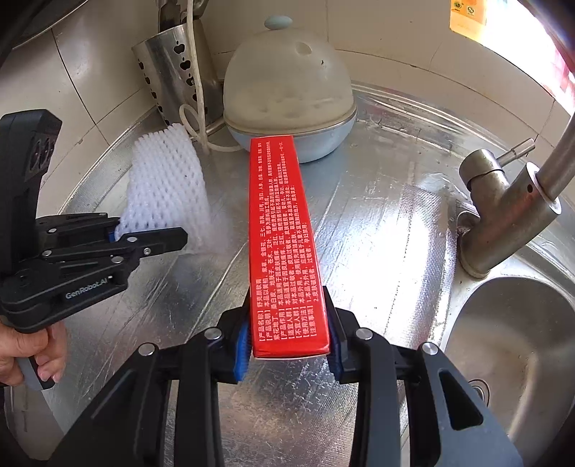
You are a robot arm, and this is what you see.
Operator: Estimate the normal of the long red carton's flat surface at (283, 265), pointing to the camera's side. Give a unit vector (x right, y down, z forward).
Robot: (-0.05, -0.55, -0.84)
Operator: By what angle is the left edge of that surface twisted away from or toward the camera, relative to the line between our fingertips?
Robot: away by 4°
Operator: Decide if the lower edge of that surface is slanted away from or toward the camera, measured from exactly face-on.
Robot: toward
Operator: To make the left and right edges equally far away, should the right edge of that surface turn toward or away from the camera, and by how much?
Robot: turn it away from the camera by 4°
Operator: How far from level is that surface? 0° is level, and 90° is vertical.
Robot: 3°
